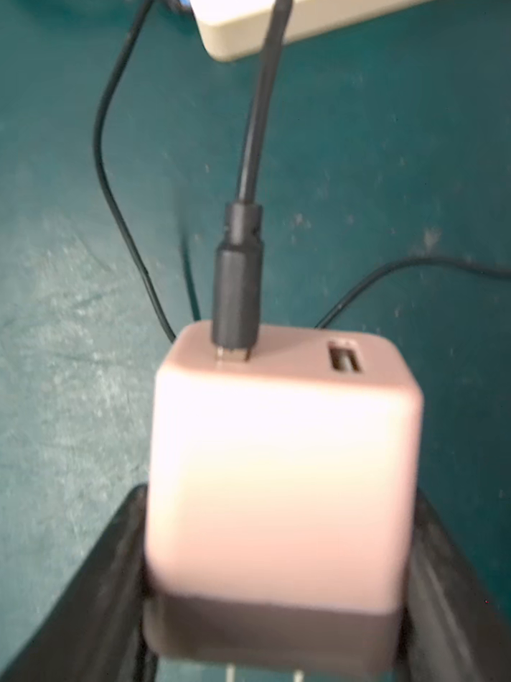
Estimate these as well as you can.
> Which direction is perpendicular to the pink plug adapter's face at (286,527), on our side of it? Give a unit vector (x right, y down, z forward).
(-0.02, 0.26, -0.96)
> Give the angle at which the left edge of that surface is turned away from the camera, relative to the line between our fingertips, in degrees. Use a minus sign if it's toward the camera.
0
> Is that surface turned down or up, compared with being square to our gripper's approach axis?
up
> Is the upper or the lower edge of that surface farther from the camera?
the lower edge
